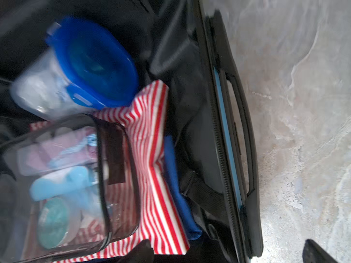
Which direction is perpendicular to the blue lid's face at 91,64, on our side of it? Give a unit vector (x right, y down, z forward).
(0.71, -0.19, -0.68)

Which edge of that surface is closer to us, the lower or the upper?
Lower.

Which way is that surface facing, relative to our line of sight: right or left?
Right.

